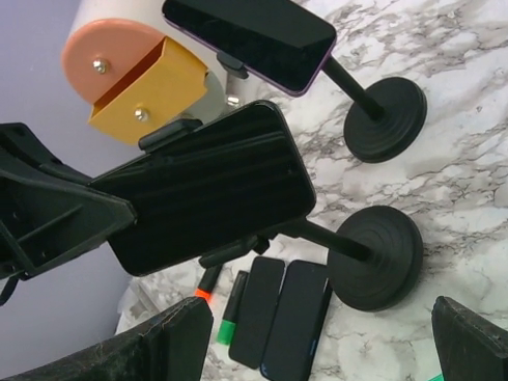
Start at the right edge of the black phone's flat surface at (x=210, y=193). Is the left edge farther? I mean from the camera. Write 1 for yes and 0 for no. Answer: 1
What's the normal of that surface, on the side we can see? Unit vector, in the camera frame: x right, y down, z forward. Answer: (-0.30, 0.12, -0.95)
